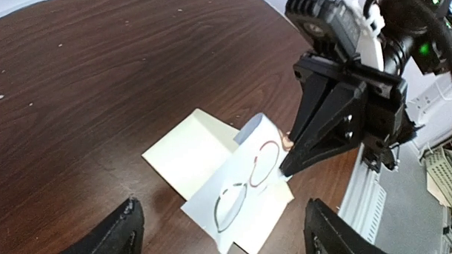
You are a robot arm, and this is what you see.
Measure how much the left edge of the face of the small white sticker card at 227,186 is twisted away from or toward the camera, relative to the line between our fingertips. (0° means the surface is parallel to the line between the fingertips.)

43 deg toward the camera

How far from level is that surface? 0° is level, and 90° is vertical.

24 deg

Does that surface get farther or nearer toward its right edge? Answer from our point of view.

farther

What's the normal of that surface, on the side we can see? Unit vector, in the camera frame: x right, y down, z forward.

x=0.69, y=-0.14, z=-0.71

